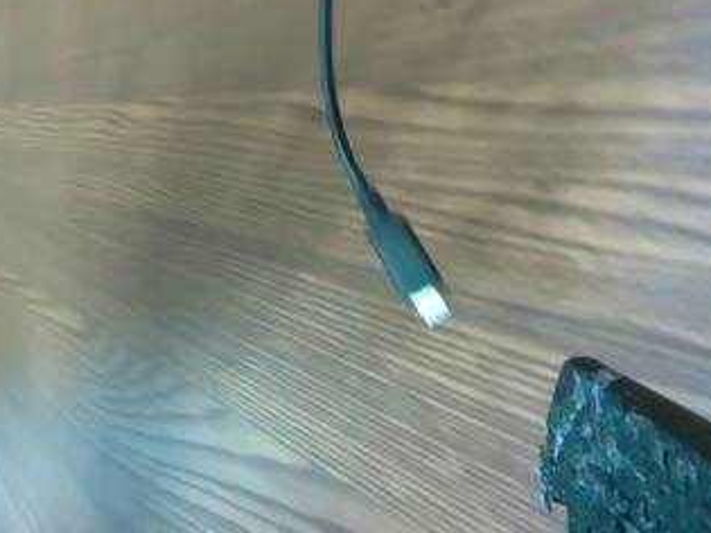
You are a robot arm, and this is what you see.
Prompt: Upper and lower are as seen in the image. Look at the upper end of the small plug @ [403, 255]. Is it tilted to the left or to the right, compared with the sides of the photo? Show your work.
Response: Ends: upper [365, 191]; lower [443, 322]
Result: Left

